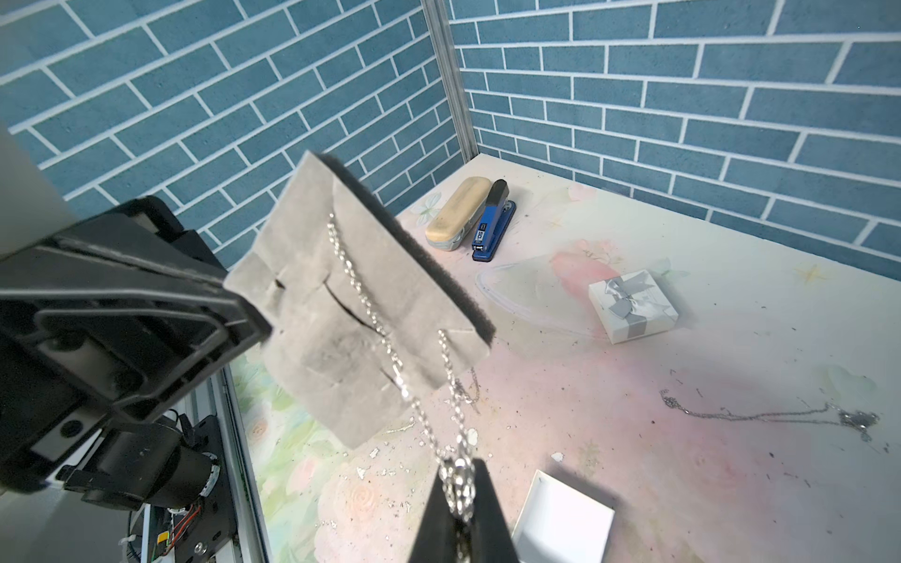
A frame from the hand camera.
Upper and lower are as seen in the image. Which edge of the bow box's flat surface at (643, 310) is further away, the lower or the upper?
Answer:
the upper edge
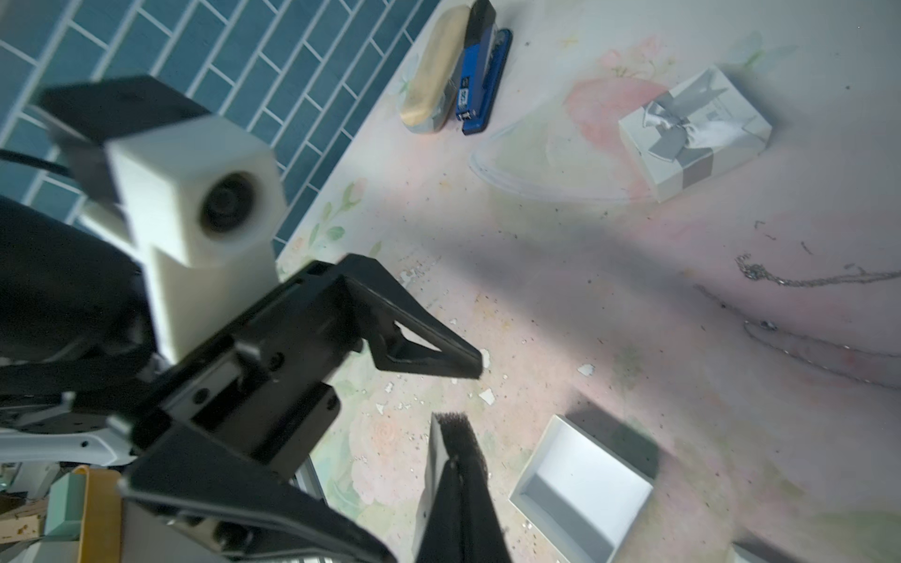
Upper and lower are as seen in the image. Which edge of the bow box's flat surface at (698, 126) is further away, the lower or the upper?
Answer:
the upper edge
